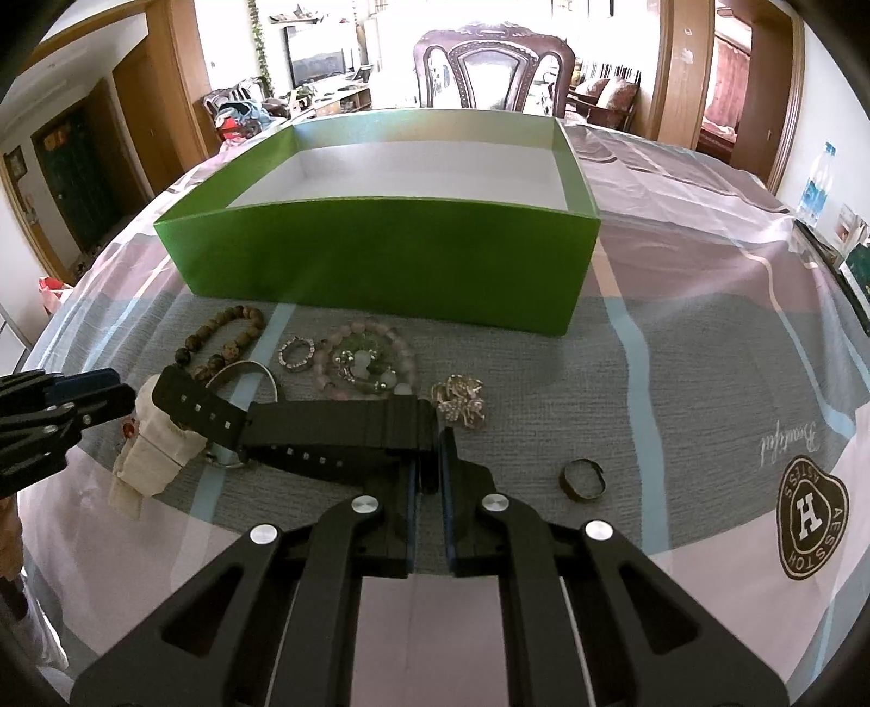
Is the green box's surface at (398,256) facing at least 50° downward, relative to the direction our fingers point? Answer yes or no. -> no
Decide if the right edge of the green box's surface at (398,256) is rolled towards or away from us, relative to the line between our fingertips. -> towards
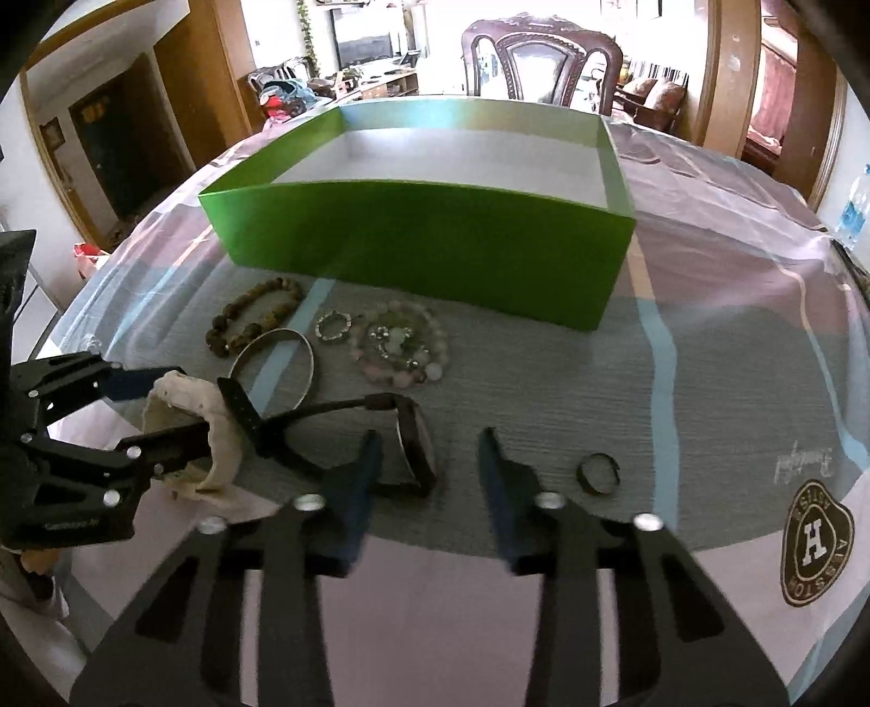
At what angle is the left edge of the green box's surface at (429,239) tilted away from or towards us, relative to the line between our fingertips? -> 20° away
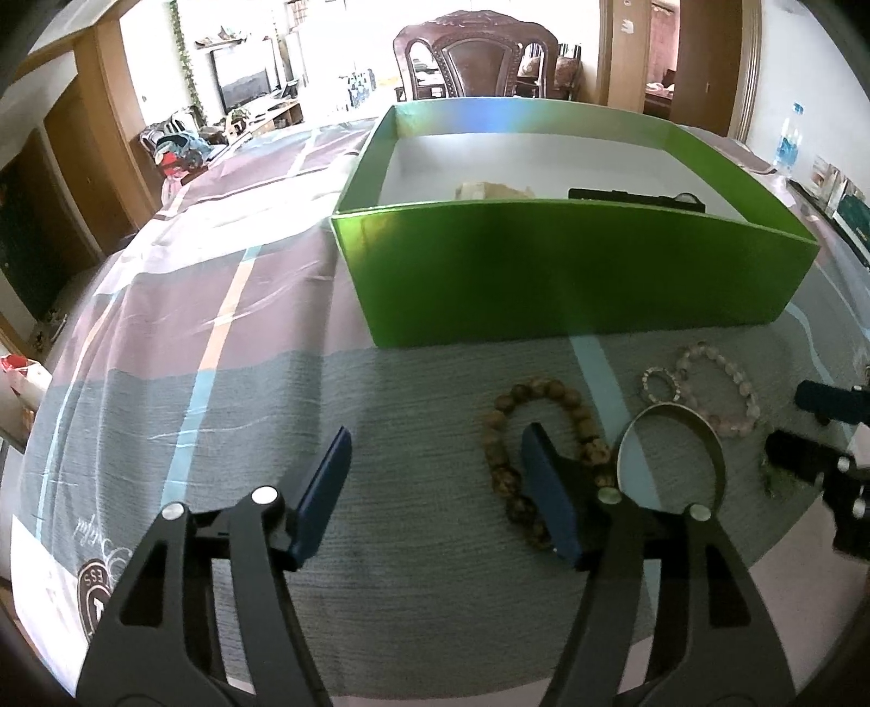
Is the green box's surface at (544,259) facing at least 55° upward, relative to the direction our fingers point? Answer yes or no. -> no
